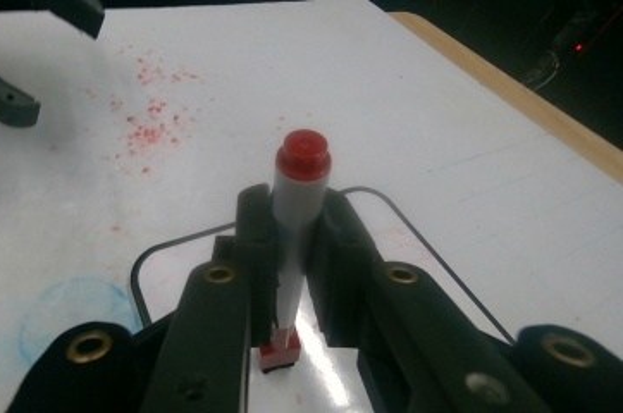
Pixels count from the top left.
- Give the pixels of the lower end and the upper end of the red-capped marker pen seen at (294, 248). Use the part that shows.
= (280, 373) and (307, 129)
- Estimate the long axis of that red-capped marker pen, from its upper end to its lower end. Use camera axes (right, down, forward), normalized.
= (-0.11, 0.78, 0.61)
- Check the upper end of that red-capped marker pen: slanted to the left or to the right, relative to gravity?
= Left.
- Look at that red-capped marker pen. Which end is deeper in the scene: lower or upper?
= Lower.
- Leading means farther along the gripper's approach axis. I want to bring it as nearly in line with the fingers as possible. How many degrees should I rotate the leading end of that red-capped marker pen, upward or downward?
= Turn it up by 70°.
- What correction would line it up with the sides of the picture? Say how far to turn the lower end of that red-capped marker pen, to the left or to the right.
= Turn it right by 6°.
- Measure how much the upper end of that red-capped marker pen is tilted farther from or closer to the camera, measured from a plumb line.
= Farther by 7°.
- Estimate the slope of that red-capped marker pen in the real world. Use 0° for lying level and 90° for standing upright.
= 76°.
